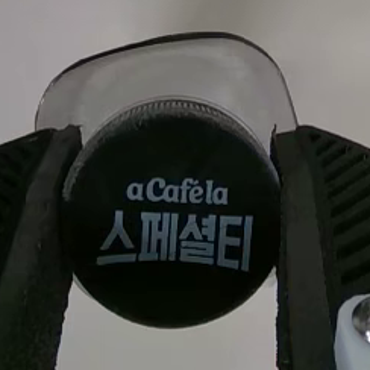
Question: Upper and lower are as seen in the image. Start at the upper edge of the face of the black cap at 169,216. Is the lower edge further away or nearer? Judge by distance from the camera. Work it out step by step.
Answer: Normal (right, down, forward): (-0.06, 0.25, -0.97)
Result: Further away

